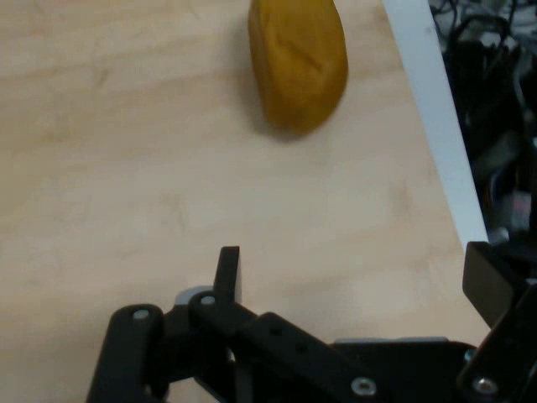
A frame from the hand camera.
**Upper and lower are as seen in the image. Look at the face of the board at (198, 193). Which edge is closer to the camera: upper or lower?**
lower

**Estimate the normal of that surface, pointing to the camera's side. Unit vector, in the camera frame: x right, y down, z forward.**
(0.04, -0.28, -0.96)

